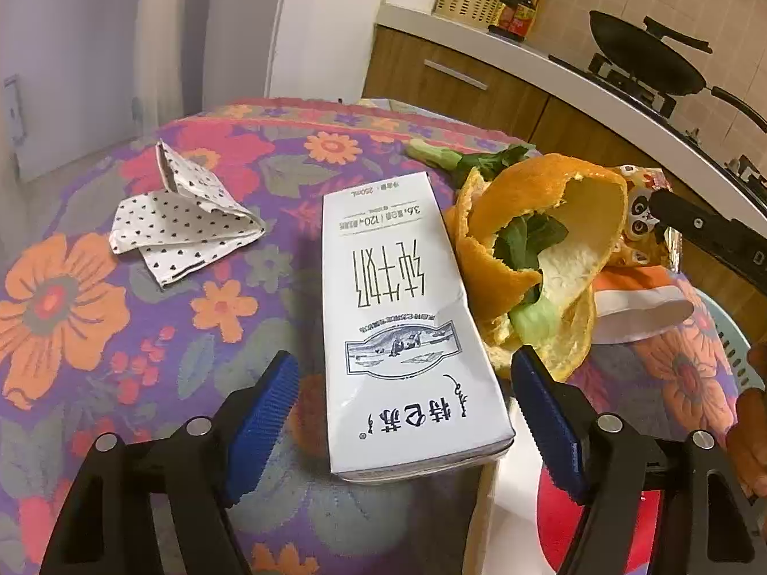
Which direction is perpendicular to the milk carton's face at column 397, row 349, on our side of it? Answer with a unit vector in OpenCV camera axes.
x=-0.23, y=-0.59, z=-0.77
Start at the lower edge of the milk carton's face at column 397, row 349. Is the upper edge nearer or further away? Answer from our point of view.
further away
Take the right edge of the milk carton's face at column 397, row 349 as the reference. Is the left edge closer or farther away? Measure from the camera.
farther away
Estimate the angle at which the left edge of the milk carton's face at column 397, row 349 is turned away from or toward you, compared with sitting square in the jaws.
11 deg away from me
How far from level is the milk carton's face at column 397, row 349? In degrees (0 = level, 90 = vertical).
24 deg
